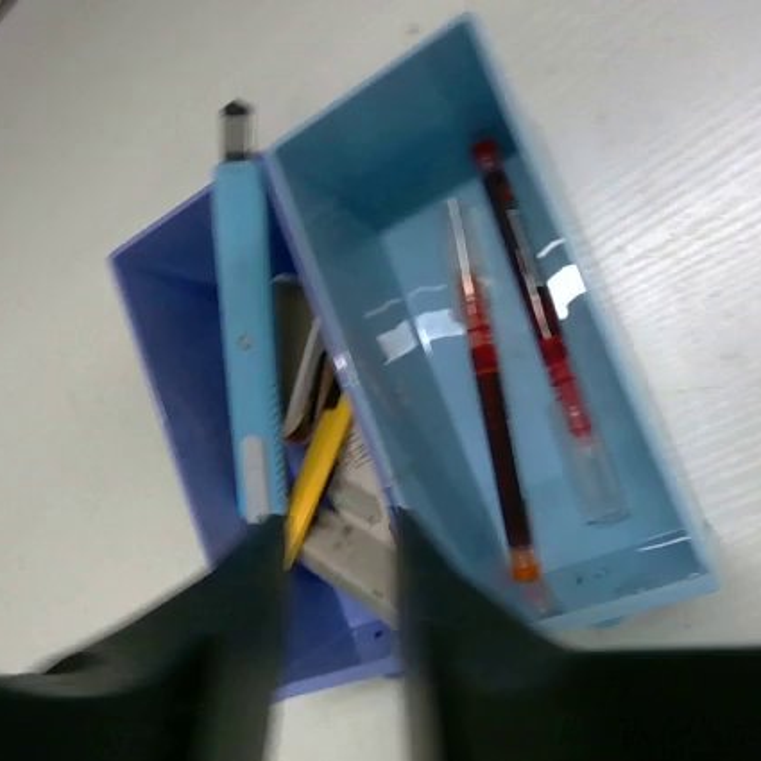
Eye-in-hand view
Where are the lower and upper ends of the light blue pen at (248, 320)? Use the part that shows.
(262, 520) and (233, 101)
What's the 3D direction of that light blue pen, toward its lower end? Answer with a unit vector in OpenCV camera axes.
x=0.02, y=0.98, z=0.22
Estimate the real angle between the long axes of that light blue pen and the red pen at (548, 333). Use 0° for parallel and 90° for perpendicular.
27°
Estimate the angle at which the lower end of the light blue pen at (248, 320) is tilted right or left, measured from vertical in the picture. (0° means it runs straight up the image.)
4° right
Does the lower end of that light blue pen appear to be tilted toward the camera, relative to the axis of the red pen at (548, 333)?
No
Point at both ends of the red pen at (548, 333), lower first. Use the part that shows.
(611, 521) and (481, 141)
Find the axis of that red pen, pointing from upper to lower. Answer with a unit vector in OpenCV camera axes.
x=0.30, y=0.94, z=-0.15
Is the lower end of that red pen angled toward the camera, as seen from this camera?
Yes
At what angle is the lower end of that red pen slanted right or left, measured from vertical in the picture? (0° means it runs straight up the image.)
19° right
